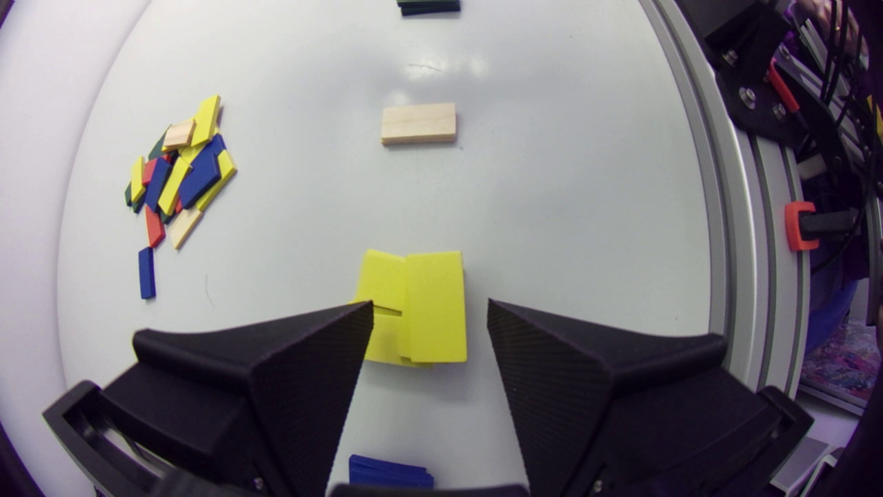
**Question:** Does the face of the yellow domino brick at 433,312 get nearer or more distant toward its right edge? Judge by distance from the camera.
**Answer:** Nearer.

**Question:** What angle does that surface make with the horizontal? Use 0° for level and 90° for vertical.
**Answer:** 2°.

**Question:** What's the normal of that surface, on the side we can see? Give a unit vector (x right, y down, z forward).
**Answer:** (-0.12, -0.15, -0.98)

